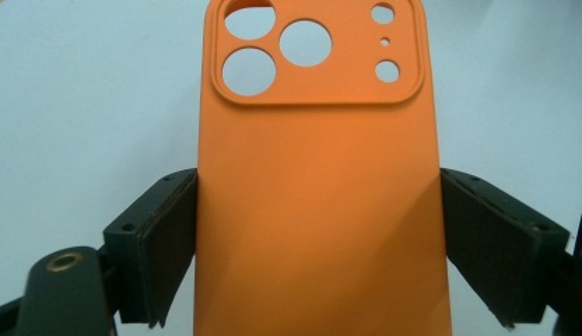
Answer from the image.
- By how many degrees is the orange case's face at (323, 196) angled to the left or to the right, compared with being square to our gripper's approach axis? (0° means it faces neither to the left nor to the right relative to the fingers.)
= 0°
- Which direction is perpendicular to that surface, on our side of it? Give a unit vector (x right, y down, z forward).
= x=0.02, y=-0.13, z=-0.99
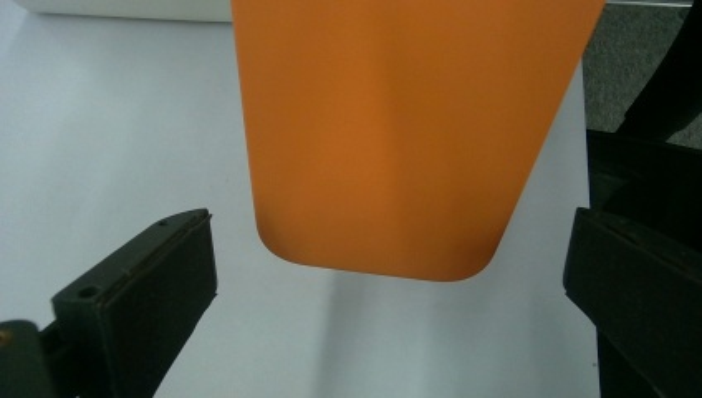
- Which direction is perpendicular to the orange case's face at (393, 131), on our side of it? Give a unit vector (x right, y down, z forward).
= x=-0.10, y=0.59, z=-0.80
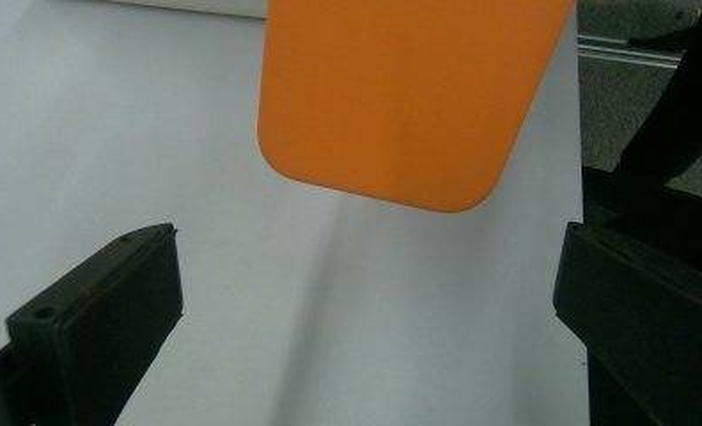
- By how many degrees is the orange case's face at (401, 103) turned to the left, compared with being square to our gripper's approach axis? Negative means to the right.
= 8
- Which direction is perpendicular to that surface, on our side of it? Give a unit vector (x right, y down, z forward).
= x=-0.08, y=0.43, z=-0.90
